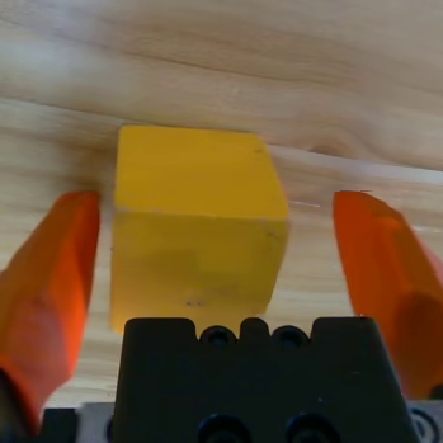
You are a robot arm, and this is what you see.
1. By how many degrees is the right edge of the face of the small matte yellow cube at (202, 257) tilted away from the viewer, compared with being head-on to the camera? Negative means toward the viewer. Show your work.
Normal (right, down, forward): x=0.07, y=0.64, z=-0.76
Result: 3
